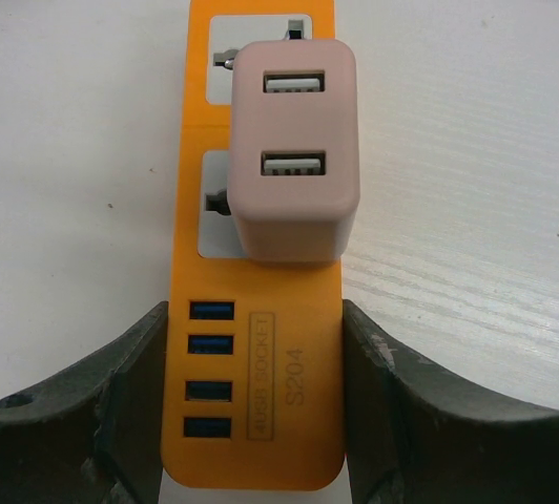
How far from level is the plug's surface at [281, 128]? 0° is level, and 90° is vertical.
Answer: 1 deg
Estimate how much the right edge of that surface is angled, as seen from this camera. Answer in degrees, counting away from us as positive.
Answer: -4
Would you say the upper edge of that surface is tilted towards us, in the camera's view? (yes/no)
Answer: no
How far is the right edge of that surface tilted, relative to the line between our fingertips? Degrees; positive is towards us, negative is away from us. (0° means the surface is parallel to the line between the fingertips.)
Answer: 5
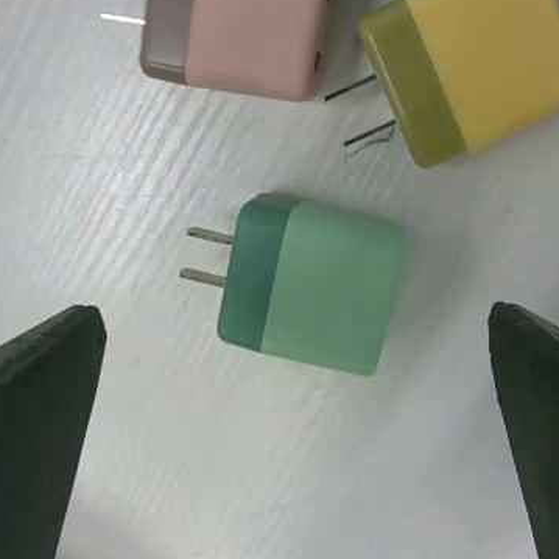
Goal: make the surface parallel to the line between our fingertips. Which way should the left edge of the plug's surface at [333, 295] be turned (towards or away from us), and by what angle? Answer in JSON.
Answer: {"turn": "towards", "degrees": 8}
